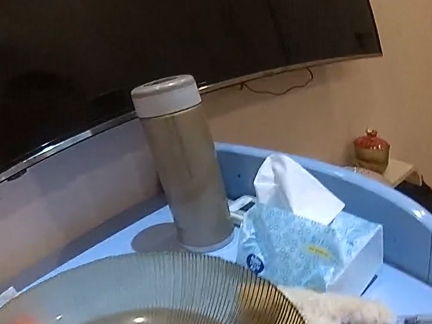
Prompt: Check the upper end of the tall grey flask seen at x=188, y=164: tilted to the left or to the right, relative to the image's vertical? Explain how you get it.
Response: Ends: upper x=162, y=78; lower x=208, y=251
Result: Left.

